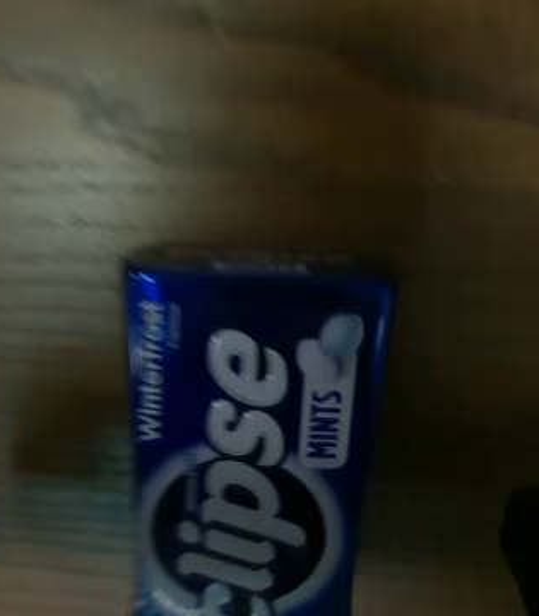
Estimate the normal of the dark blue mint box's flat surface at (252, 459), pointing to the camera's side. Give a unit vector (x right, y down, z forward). x=-0.03, y=0.22, z=-0.97
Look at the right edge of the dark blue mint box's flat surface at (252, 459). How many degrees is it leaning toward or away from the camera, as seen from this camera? 4° toward
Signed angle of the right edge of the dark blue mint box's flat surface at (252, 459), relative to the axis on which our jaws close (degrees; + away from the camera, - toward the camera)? -3
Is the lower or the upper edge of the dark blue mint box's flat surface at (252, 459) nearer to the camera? Upper
